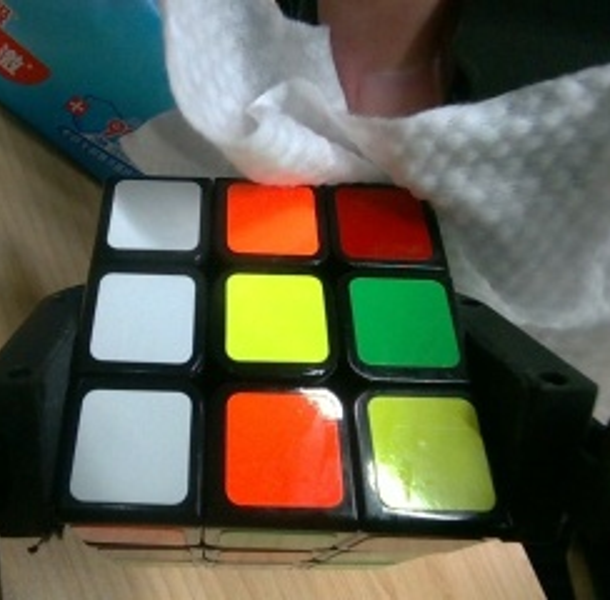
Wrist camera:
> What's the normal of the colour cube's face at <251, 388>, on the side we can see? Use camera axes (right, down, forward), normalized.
[0.14, -0.53, -0.83]
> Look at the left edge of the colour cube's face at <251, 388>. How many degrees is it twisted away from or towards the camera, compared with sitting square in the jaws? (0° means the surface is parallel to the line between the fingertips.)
1 degree away from the camera
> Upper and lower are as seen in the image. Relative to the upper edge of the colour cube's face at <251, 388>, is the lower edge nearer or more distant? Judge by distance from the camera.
nearer
